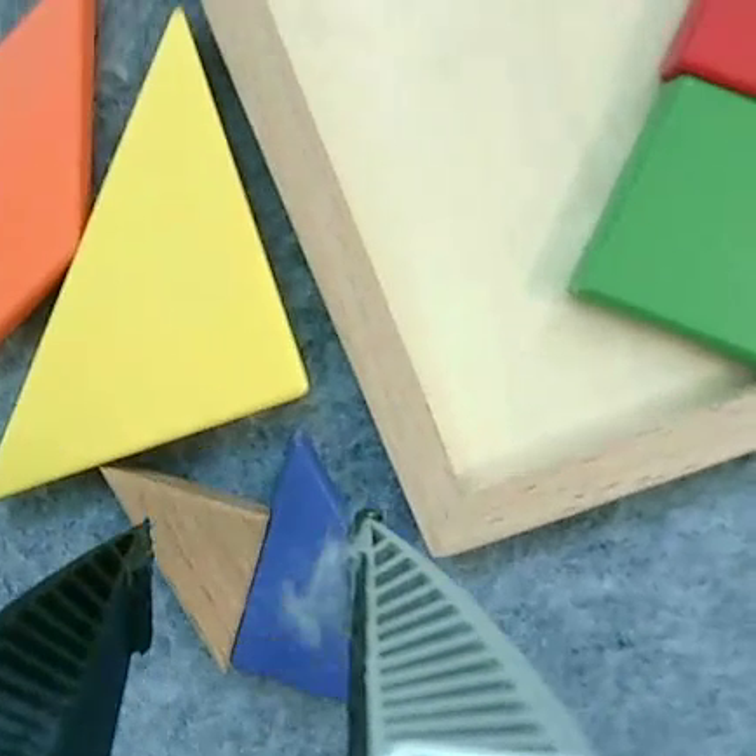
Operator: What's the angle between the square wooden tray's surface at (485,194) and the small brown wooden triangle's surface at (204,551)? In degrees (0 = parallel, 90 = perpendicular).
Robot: 2 degrees
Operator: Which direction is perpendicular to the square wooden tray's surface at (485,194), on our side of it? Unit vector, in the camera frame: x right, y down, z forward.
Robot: [0.05, 0.14, -0.99]
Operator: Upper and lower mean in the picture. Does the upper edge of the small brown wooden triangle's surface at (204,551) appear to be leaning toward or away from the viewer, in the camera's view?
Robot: toward
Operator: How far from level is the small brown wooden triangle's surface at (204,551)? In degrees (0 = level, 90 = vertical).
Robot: 2 degrees
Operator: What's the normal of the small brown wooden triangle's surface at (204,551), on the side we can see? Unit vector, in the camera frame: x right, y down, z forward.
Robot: [0.03, 0.12, -0.99]
